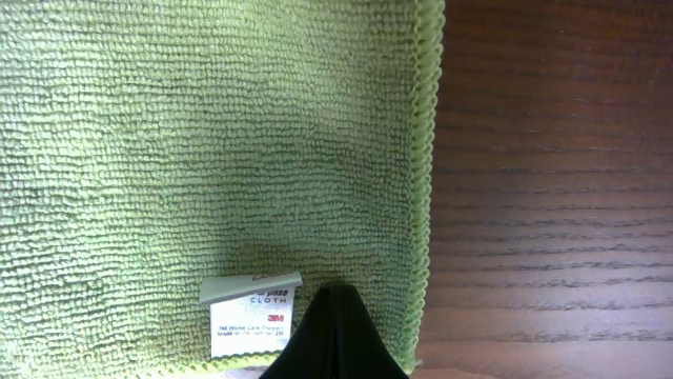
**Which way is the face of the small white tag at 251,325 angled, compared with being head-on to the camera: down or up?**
Down

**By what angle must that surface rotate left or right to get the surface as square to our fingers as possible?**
Turn it left by 8 degrees

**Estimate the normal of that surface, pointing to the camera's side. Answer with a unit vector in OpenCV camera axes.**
(0.14, 0.29, -0.94)

